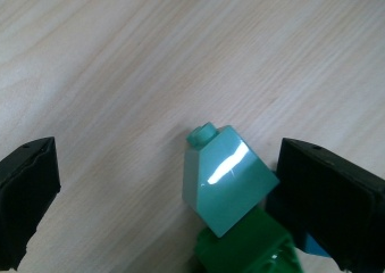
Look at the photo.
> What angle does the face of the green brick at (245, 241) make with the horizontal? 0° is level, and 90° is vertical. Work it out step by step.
Normal (right, down, forward): x=-0.32, y=-0.43, z=-0.85
Up: x=0.20, y=-0.06, z=-0.98
Result: 38 degrees
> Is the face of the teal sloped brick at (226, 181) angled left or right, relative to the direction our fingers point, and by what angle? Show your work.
Normal (right, down, forward): x=0.19, y=-0.07, z=-0.98
Fingers: x=-0.18, y=-0.30, z=0.94
Result: 0 degrees
